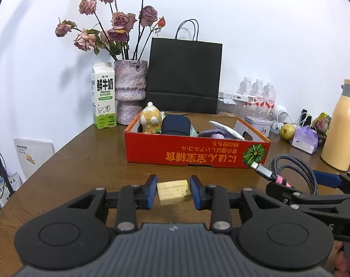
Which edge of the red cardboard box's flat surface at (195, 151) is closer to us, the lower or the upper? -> Upper.
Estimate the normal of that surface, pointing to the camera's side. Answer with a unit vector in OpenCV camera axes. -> (0.00, 0.42, -0.91)
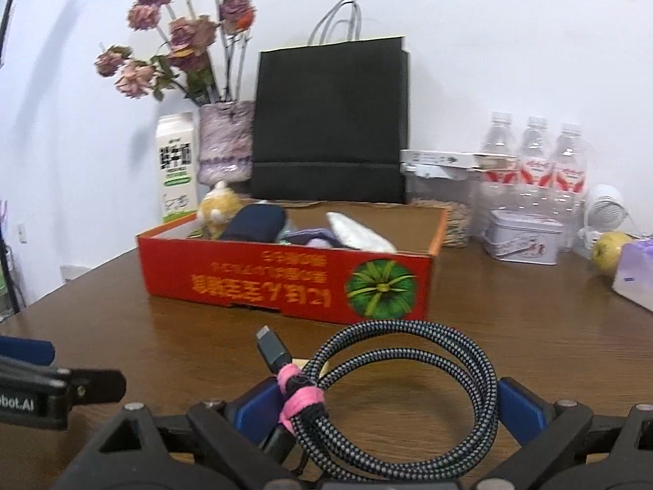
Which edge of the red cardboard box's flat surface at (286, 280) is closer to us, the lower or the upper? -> Upper.
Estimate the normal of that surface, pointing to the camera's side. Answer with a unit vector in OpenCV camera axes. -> (-0.35, 0.32, -0.88)
